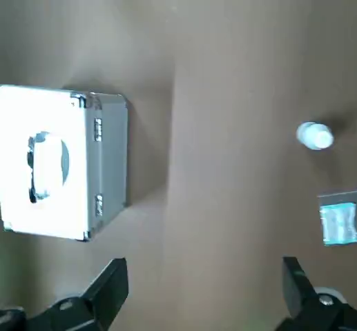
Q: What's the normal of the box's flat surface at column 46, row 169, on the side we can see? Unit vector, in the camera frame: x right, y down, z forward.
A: (-0.23, 0.19, -0.95)
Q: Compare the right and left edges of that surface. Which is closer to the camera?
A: Right.
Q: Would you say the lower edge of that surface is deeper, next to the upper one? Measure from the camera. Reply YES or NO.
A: YES
